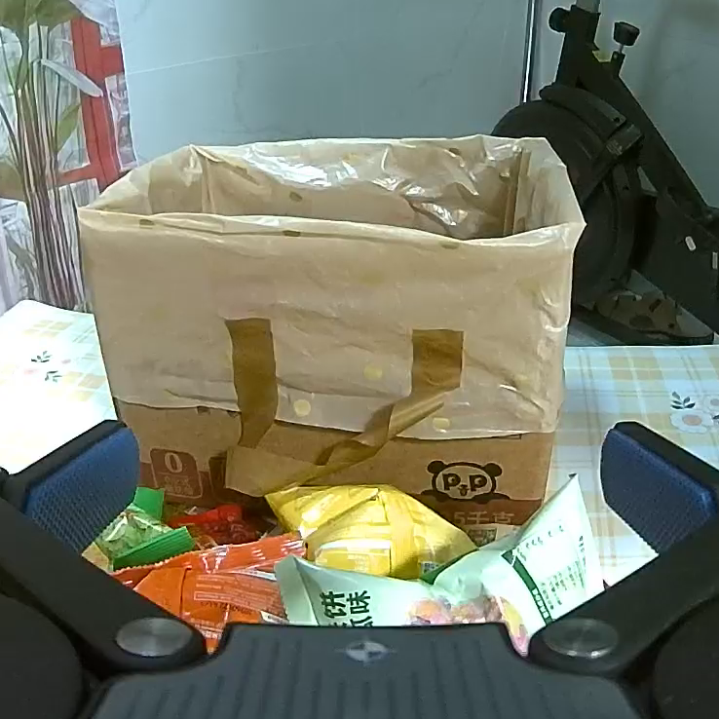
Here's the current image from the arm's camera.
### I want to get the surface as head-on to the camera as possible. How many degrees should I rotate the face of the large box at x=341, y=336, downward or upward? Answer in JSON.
{"turn": "up", "degrees": 30}

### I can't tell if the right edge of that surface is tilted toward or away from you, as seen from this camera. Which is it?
Toward

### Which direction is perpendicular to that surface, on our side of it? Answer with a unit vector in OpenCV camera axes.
x=-0.18, y=0.52, z=-0.84

